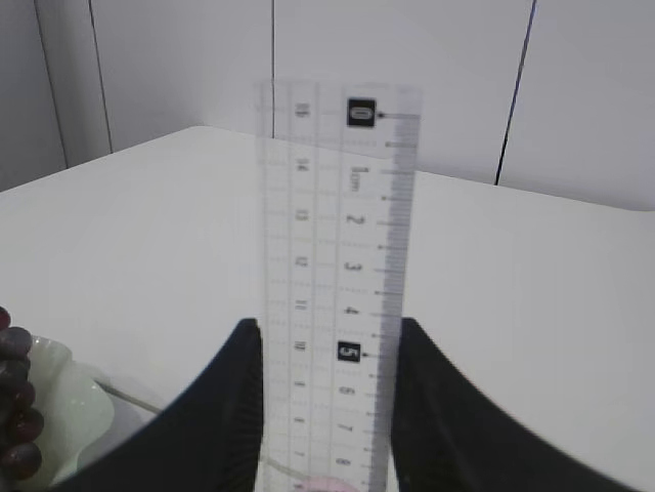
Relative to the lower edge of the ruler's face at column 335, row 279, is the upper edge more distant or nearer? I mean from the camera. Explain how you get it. Normal (right, down, forward): x=-0.17, y=0.35, z=-0.92
Result: Nearer
